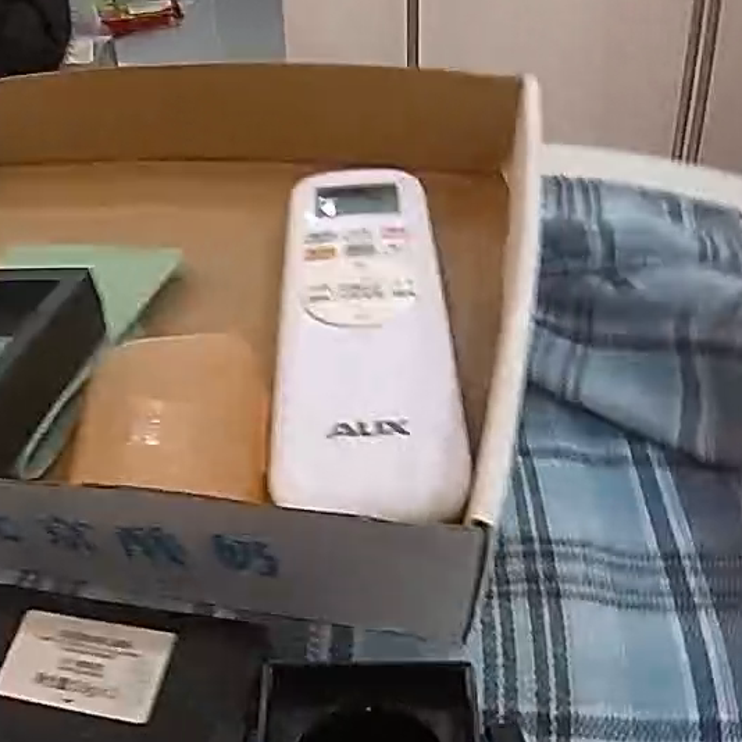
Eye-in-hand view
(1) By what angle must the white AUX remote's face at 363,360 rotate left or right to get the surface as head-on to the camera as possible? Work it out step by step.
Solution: Normal (right, down, forward): x=-0.04, y=-0.77, z=-0.64
Result: Turn it 4 degrees right.
